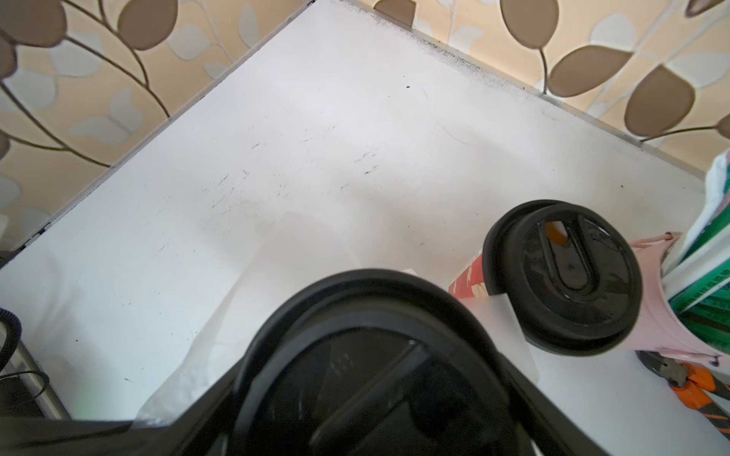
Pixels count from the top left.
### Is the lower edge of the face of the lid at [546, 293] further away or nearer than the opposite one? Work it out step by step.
Normal (right, down, forward): x=-0.06, y=-0.31, z=-0.95
Result: nearer

